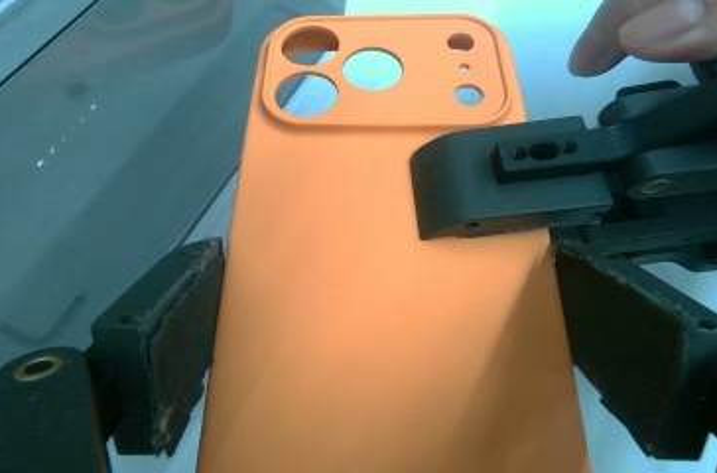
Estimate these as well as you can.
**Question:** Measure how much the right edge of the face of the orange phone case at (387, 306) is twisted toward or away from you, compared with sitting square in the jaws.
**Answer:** 4 deg toward.

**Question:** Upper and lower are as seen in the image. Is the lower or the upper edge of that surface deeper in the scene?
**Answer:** Upper.

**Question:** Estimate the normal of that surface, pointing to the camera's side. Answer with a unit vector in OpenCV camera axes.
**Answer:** [-0.05, -0.31, -0.95]

